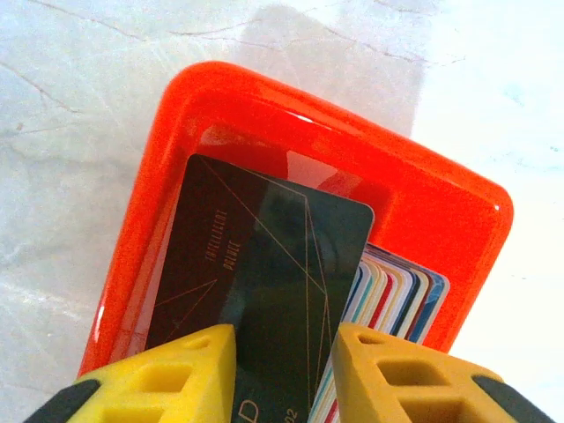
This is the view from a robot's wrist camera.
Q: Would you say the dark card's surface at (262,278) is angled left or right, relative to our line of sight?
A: left
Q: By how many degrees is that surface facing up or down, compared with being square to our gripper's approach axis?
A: up by 21°
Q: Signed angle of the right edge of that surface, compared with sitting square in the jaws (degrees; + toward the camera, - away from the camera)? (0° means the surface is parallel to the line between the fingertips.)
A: 8
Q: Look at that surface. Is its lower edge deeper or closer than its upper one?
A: deeper
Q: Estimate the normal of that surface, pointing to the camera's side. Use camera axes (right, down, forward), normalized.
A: [-0.14, 0.09, -0.99]
